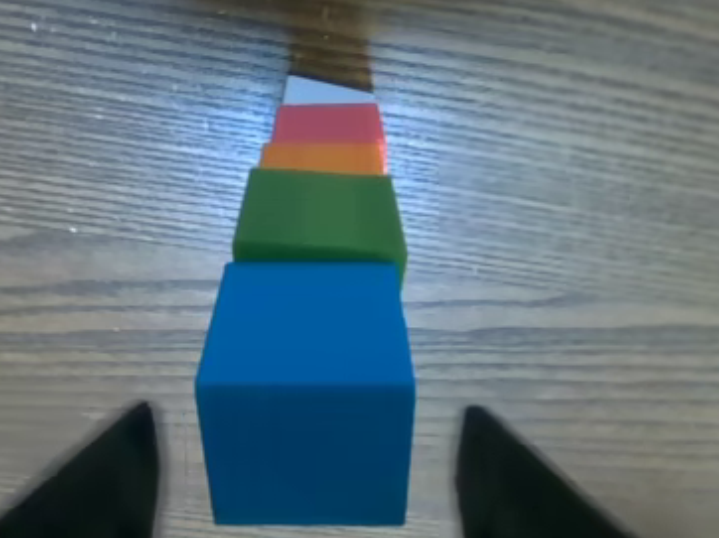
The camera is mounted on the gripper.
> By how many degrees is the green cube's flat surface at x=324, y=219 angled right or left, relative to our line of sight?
right by 1 degree
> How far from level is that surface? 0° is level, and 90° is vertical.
86 degrees
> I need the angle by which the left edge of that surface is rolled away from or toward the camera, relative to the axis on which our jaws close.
away from the camera by 1 degree
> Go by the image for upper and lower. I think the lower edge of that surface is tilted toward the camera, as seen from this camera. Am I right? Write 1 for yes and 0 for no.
1
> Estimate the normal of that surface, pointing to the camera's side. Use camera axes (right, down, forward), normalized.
(0.04, -0.81, -0.58)
